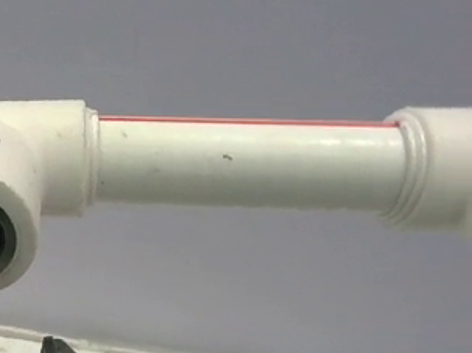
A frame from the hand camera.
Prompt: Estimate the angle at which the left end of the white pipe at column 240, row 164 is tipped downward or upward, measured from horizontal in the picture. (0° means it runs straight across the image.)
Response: Up by 1°.

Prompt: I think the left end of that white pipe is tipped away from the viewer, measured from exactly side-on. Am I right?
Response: No.

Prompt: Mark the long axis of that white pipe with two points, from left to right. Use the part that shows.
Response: column 98, row 162 and column 407, row 166

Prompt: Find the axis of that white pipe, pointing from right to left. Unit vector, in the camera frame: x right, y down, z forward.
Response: (-0.96, -0.04, -0.28)

